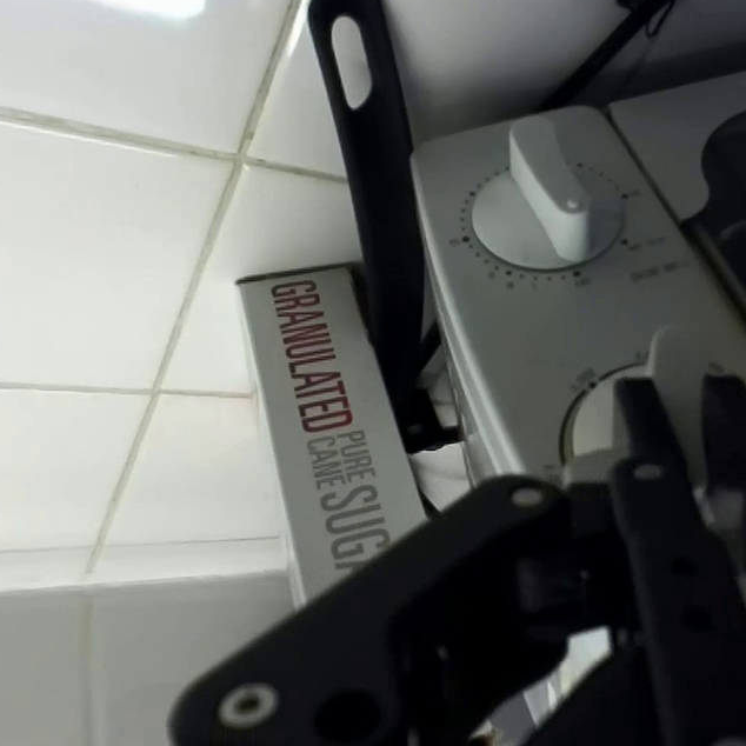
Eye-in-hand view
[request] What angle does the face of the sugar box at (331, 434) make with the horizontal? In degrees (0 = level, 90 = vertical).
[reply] 86°.
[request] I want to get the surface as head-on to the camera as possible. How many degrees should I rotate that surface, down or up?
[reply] Turn it down by 30°.
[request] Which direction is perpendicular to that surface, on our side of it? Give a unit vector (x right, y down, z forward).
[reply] (0.01, -0.56, -0.83)
